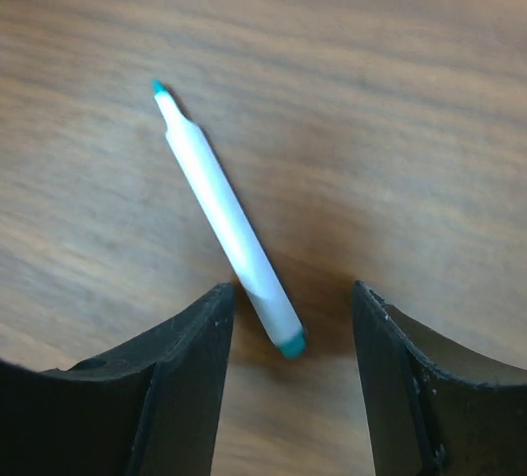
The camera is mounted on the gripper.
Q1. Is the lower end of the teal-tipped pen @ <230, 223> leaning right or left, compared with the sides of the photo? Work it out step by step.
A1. Ends: lower <298, 355>; upper <156, 79>
Result: right

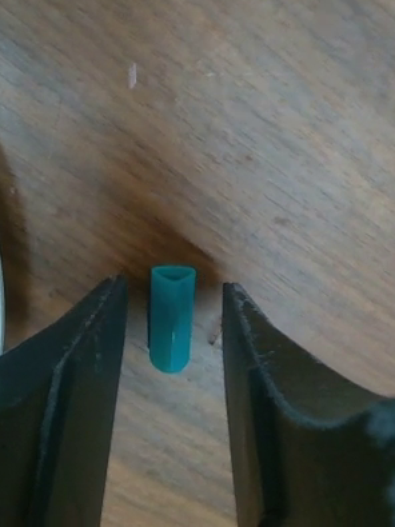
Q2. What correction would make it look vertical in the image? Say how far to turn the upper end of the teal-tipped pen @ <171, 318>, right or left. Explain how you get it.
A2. Ends: upper <175, 265>; lower <167, 372>
Result: turn it 4 degrees left

